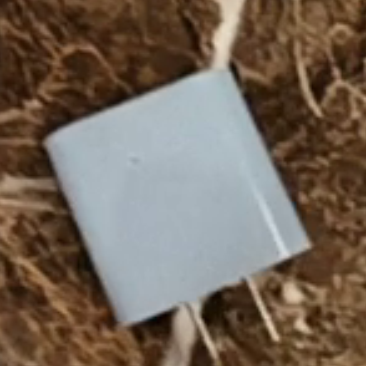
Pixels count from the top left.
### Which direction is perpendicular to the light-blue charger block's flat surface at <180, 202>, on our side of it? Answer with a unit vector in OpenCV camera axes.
[0.03, -0.12, -0.99]

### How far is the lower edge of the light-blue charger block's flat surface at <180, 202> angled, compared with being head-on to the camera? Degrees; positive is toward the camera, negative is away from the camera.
5

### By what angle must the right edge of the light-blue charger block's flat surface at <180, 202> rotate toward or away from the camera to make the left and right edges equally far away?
turn it 2 deg toward the camera

